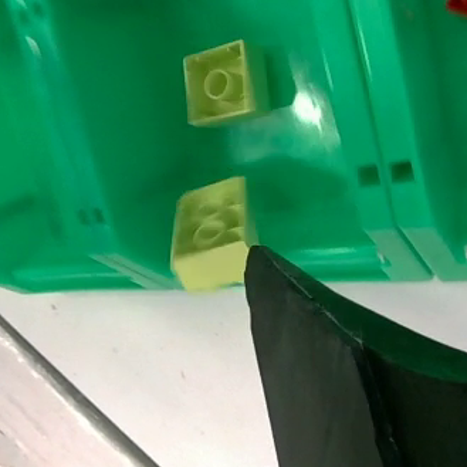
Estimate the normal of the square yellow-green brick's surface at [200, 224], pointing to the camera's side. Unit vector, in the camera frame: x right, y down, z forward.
x=-0.39, y=-0.69, z=-0.61
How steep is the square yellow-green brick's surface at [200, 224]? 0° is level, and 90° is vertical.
62 degrees.
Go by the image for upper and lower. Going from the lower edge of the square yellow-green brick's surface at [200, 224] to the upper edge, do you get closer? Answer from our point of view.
No.
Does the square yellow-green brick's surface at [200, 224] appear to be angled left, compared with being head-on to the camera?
Yes.
